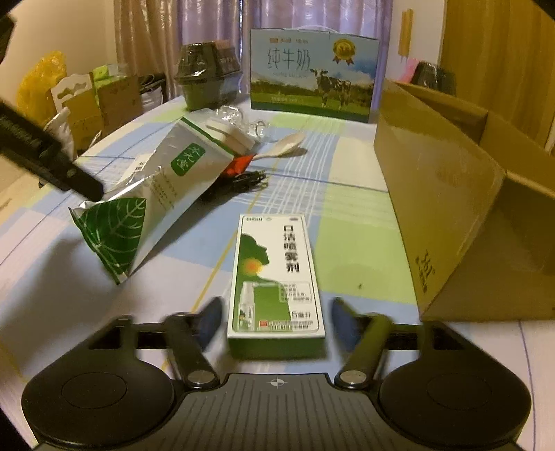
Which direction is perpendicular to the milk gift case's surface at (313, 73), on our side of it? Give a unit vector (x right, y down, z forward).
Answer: (-0.23, 0.63, -0.74)
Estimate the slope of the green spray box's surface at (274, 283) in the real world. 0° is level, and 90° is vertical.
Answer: 2 degrees.
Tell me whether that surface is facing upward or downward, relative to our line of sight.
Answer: Up.
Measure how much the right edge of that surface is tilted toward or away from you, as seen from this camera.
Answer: 0 degrees.
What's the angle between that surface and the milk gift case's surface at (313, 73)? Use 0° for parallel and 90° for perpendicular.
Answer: 89 degrees.
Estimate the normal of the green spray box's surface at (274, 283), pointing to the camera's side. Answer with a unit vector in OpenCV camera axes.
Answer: (0.00, -0.77, -0.63)
